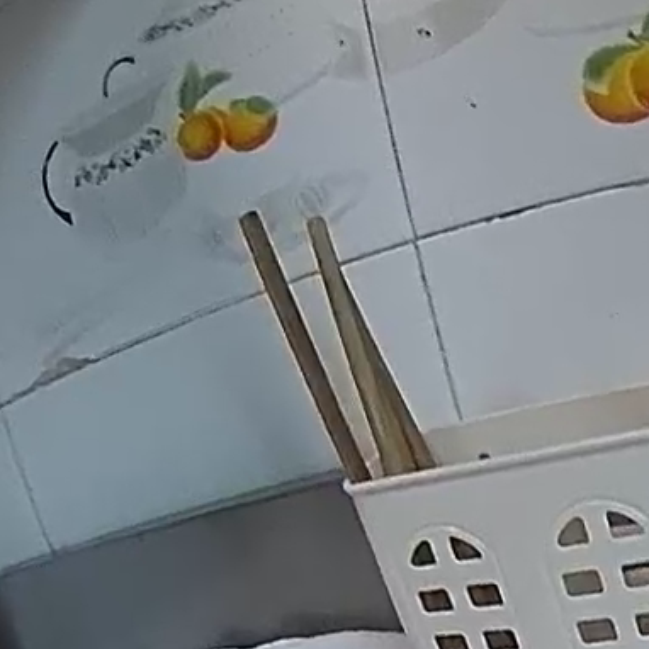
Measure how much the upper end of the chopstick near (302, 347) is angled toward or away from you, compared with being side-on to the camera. 6 degrees toward me.
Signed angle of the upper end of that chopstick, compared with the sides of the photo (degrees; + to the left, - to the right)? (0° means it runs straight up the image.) 23
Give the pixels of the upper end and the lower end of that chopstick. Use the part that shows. (246, 211) and (363, 484)
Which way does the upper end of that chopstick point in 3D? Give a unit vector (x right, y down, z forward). (-0.41, -0.91, -0.09)
